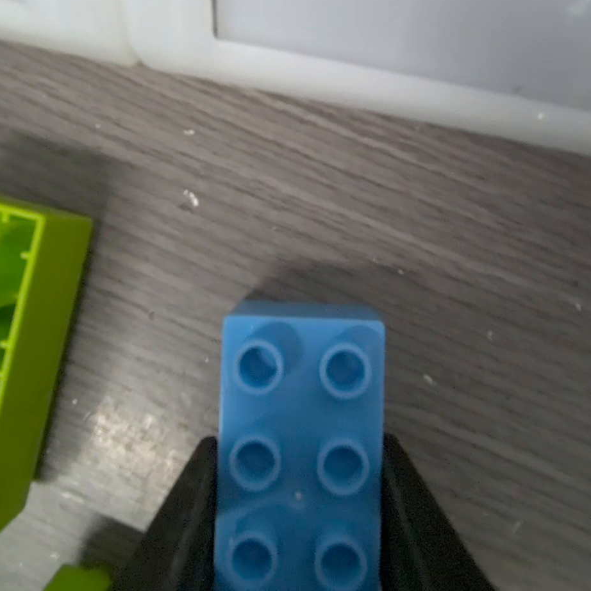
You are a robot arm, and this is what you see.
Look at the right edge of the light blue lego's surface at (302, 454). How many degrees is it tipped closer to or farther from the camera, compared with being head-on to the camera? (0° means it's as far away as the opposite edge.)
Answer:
1° farther from the camera
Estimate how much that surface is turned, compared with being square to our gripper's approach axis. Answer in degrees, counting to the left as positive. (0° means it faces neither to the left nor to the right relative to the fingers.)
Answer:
0
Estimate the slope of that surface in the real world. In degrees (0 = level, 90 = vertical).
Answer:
5°
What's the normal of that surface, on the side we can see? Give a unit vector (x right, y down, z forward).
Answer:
(-0.01, 0.06, -1.00)
